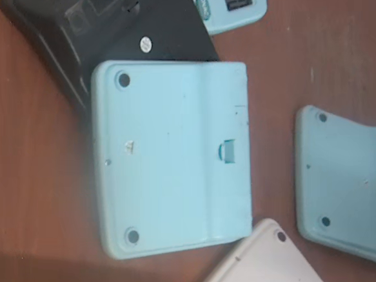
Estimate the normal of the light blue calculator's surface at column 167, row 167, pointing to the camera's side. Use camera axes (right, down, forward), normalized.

(0.62, -0.17, -0.77)

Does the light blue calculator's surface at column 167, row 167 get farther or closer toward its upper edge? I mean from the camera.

farther

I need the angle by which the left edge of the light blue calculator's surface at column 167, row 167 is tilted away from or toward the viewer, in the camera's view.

37° toward

